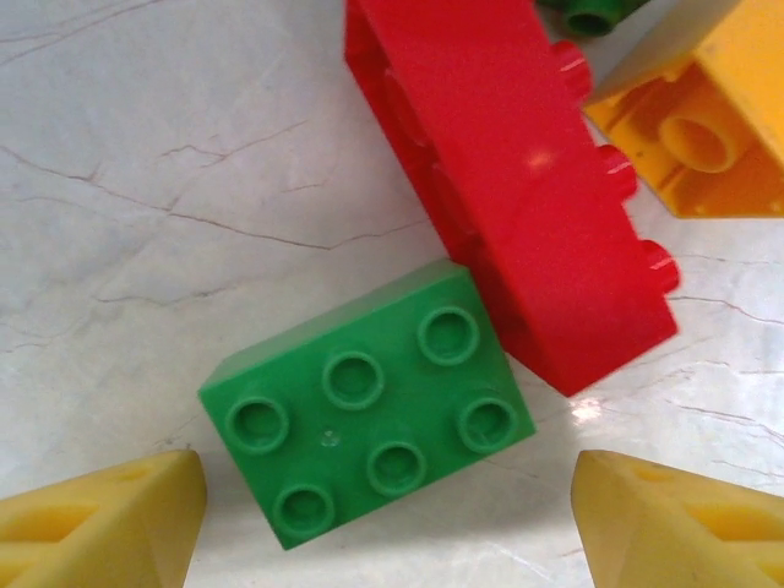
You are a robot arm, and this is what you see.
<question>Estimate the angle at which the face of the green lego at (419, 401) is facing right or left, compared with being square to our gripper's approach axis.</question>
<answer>Right by 5 degrees</answer>
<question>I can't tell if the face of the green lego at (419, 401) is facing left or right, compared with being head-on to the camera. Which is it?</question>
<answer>Right</answer>
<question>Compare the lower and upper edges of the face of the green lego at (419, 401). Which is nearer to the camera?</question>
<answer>Upper</answer>
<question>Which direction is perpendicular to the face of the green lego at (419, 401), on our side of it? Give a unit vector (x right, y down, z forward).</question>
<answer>(0.10, 0.13, -0.99)</answer>
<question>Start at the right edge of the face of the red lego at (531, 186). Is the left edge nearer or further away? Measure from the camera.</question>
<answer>Nearer</answer>
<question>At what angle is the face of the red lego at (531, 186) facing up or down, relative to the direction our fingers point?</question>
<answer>Up by 16 degrees</answer>
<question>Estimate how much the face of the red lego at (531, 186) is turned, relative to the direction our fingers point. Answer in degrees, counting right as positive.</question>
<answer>4</answer>
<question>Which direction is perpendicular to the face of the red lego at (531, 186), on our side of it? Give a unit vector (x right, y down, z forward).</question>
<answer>(0.08, 0.16, -0.98)</answer>
